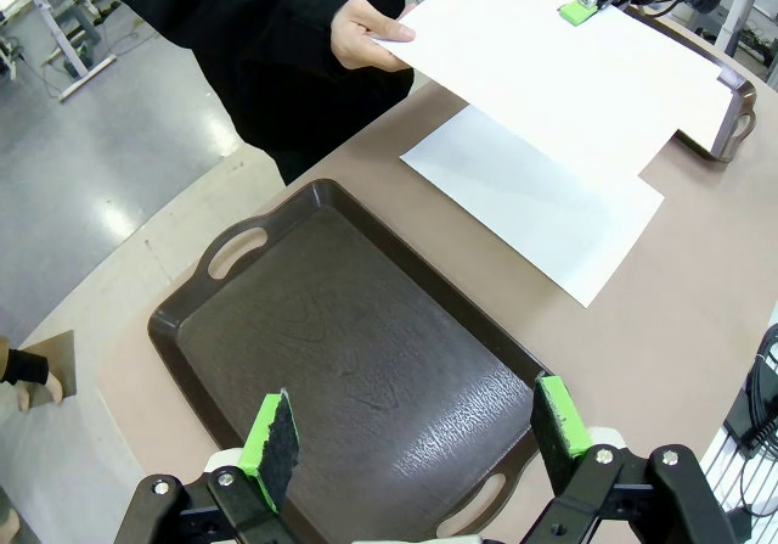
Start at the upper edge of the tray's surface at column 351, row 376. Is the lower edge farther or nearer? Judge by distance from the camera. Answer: Nearer
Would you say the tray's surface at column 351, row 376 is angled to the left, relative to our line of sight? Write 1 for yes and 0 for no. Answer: 1
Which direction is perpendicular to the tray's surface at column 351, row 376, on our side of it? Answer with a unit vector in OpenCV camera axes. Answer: [-0.09, -0.42, -0.90]
